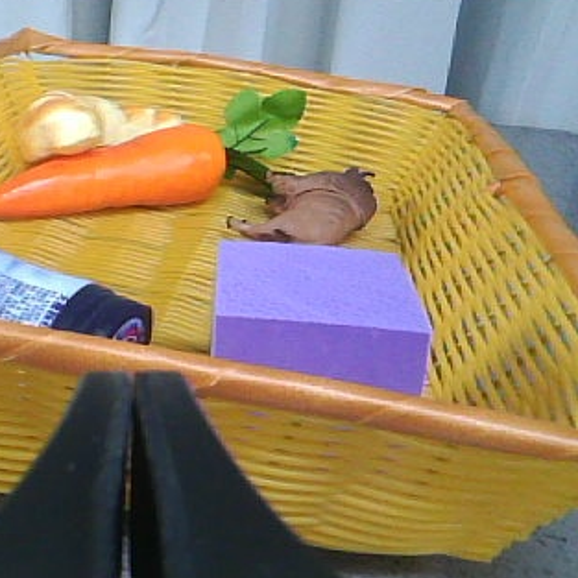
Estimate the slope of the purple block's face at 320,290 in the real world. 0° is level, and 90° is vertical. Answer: 6°
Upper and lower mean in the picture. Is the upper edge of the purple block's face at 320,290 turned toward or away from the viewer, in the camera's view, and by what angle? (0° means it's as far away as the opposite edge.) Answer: away by 64°
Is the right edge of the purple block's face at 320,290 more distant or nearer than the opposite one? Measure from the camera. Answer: more distant
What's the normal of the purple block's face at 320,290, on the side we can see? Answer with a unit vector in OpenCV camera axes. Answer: [0.09, -0.90, -0.43]
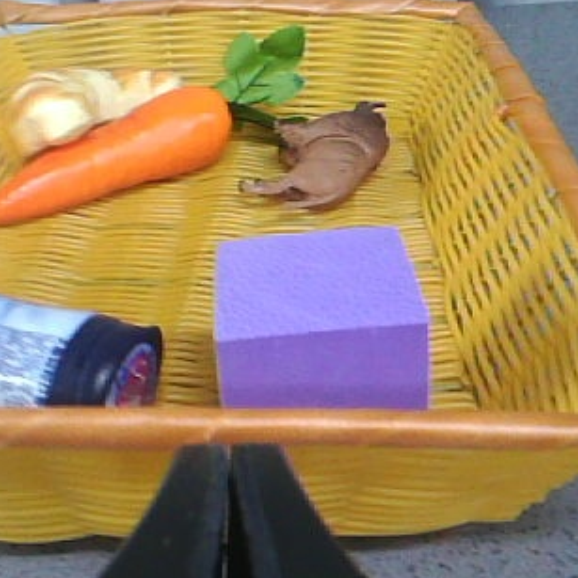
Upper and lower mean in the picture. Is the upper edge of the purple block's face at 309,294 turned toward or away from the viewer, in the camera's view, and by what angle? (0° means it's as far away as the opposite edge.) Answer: away by 57°
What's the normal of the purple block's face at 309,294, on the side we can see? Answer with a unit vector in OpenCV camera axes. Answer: [-0.08, -0.84, -0.54]
